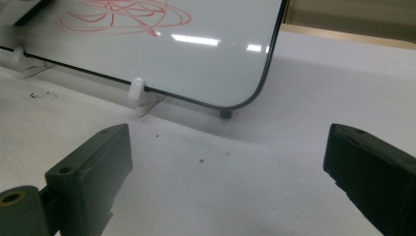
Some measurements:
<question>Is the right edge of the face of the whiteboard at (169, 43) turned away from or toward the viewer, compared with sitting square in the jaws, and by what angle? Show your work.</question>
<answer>Normal (right, down, forward): [-0.32, -0.01, -0.95]
Line between the fingertips: [1.00, 0.01, 0.01]
Result: 19 degrees toward.</answer>
